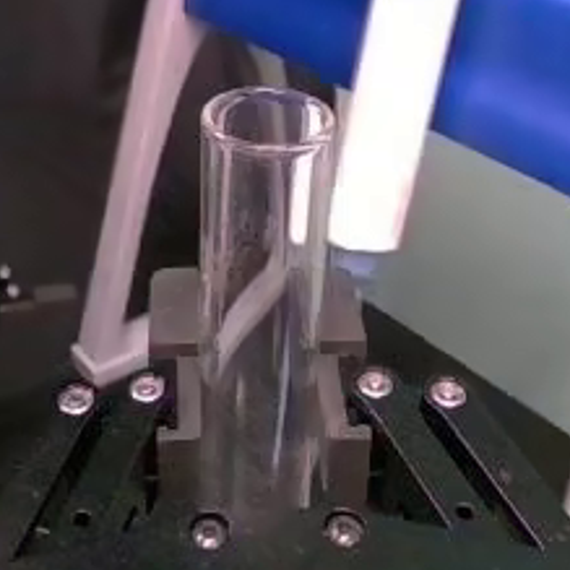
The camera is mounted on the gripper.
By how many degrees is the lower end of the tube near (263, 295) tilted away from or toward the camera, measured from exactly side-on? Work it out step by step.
Ends: lower (251, 525); upper (274, 89)
Axis, upper to lower (right, down, forward): x=-0.06, y=0.90, z=0.43
Result: 27 degrees away

